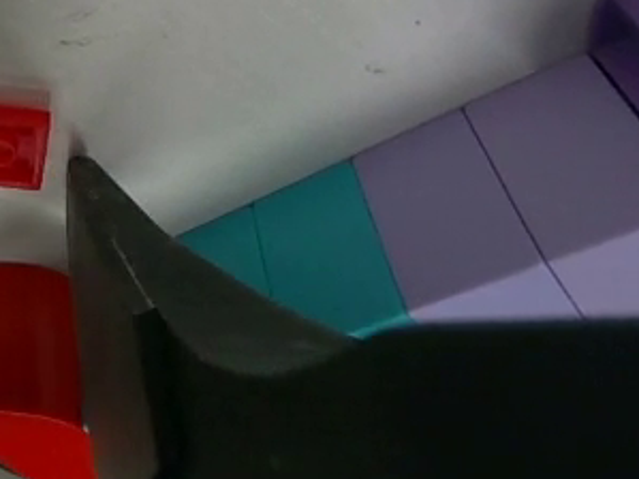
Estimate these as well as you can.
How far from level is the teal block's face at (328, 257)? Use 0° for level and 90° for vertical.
89 degrees.
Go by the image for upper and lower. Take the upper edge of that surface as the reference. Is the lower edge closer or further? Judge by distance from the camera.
Closer.
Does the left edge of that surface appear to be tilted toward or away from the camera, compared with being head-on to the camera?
Away from the camera.
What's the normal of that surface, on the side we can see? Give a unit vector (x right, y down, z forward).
[-0.41, -0.54, -0.74]
